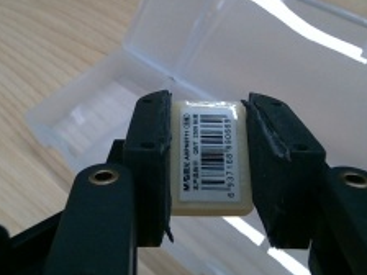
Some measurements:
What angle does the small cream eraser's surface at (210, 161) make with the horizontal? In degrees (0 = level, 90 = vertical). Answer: 11°
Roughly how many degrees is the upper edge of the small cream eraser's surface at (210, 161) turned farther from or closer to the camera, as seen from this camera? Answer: farther from the camera by 21°
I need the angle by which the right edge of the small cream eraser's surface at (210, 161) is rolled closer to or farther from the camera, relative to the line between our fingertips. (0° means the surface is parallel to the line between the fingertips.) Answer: farther from the camera by 2°
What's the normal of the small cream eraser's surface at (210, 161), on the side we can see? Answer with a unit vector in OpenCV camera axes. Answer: (0.05, -0.41, -0.91)
